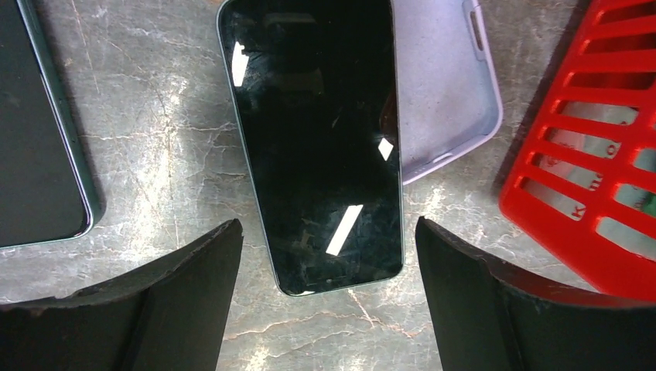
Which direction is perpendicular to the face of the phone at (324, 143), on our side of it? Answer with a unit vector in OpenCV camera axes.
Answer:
[0.16, 0.33, -0.93]
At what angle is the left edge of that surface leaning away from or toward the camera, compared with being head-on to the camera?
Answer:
Toward by 9°
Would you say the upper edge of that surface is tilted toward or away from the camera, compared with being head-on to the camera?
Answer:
Toward
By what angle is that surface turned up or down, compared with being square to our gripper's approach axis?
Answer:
Up by 30°
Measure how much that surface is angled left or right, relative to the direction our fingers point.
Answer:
Right by 11°
